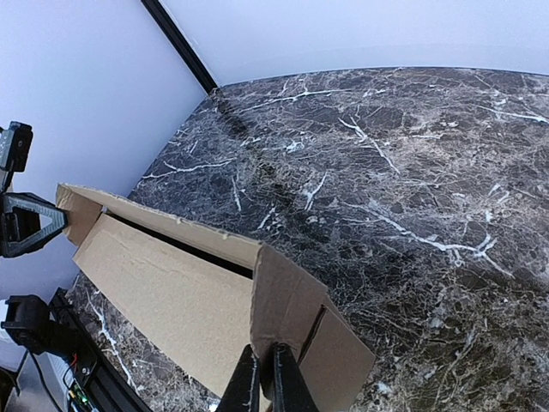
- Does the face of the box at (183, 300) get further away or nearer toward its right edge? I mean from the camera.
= Nearer.
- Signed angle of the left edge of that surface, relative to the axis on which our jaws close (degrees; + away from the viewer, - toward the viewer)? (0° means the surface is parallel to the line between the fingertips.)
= 28
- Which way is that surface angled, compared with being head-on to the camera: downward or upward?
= Up.
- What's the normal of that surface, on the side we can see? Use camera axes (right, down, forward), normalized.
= x=-0.46, y=-0.51, z=-0.73
